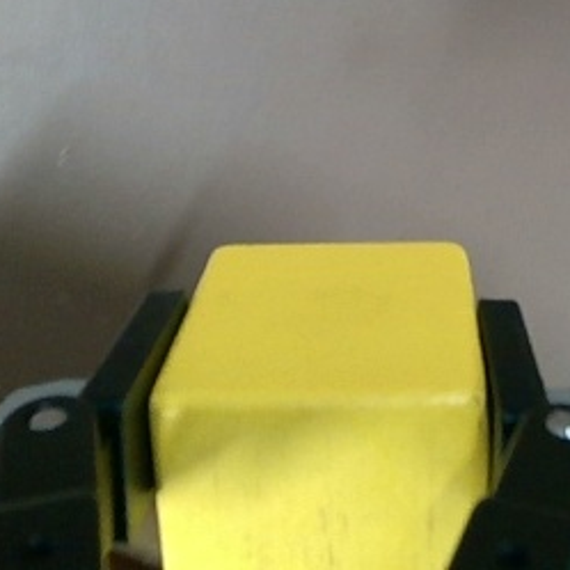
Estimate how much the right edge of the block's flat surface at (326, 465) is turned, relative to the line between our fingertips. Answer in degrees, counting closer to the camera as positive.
2
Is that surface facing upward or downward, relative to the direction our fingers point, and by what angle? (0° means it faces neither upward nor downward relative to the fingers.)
2° downward.
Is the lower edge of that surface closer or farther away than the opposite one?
Farther away.
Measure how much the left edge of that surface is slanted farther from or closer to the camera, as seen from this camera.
6° farther from the camera.
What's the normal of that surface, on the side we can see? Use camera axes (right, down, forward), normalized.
(-0.13, 0.43, -0.89)
